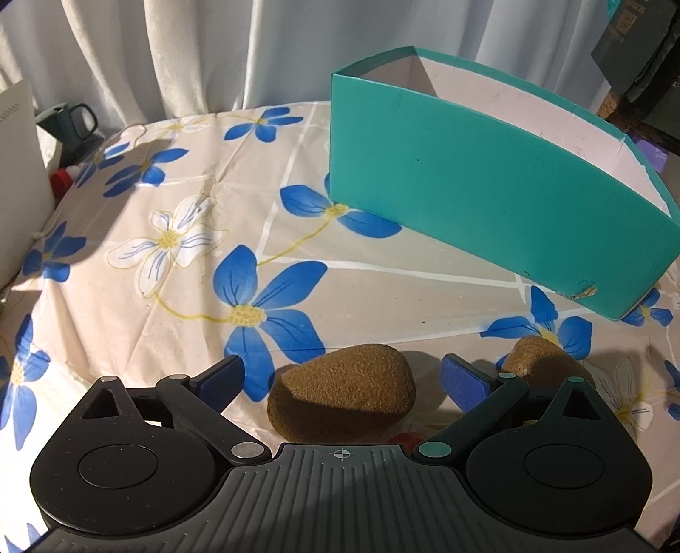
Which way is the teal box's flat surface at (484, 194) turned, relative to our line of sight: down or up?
down

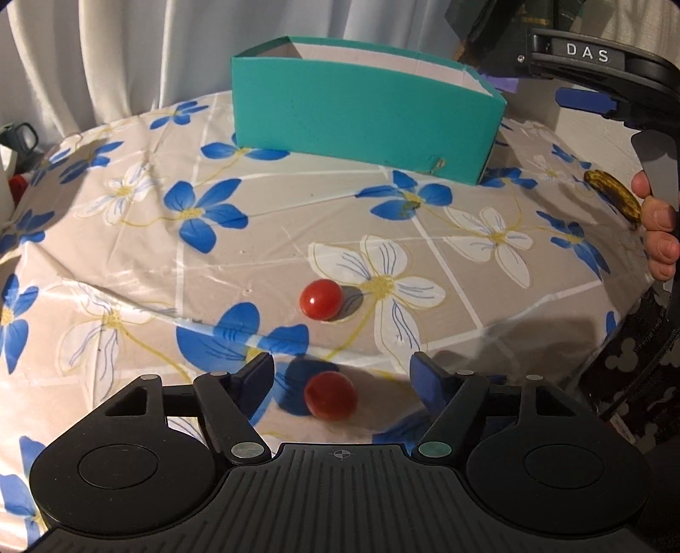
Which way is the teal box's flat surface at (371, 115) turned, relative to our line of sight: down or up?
down

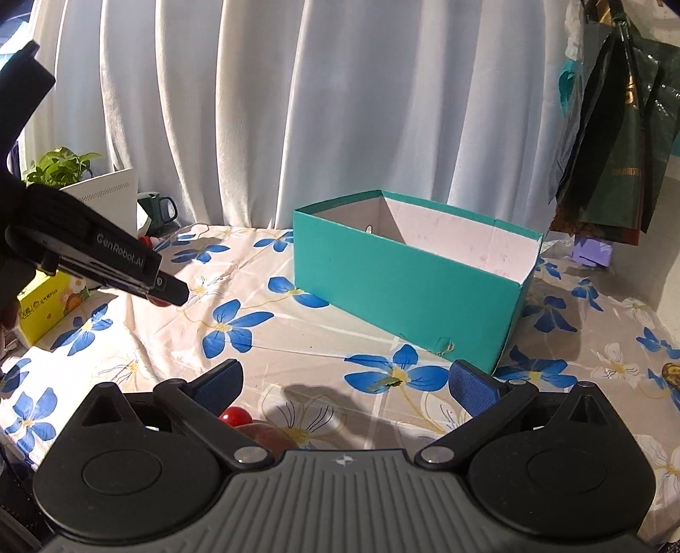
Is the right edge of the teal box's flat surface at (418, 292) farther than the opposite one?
no

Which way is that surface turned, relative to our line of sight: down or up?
down

